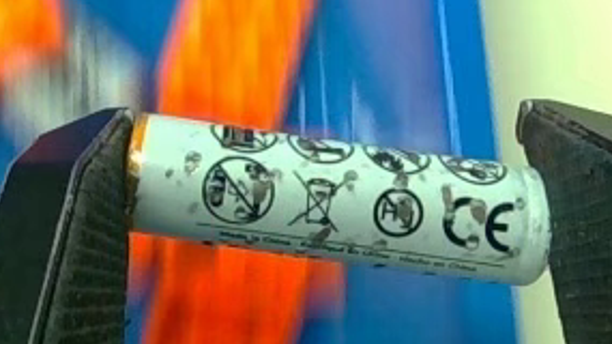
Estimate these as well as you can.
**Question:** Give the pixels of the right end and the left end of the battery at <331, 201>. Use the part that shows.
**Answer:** <551, 234> and <126, 171>

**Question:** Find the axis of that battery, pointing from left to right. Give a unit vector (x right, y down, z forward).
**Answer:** x=0.99, y=0.14, z=0.06

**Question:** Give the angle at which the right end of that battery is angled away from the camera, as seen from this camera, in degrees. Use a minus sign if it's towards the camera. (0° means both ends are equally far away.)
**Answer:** 5

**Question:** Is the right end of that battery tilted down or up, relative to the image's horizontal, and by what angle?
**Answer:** 8 degrees down

